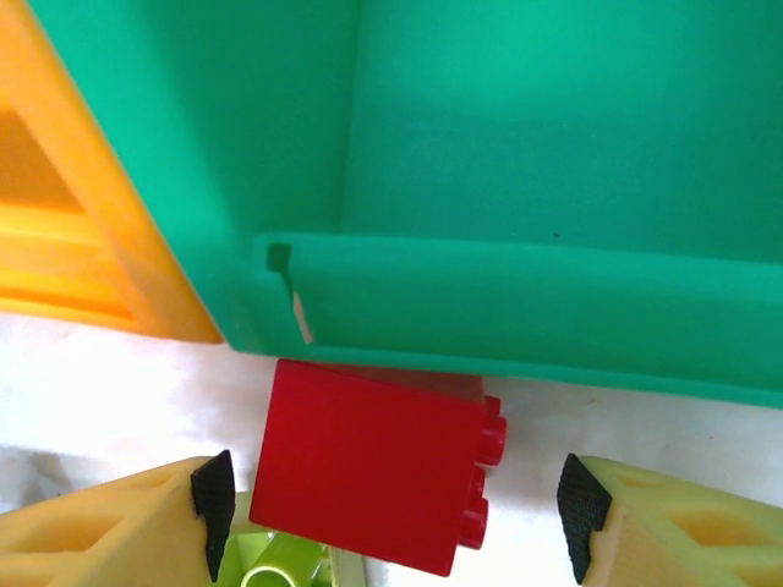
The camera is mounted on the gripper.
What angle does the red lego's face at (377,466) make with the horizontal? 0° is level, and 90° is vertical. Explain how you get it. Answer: Normal (right, down, forward): [-0.16, 0.01, -0.99]
Up: [-0.16, 0.05, -0.99]
Result: 2 deg
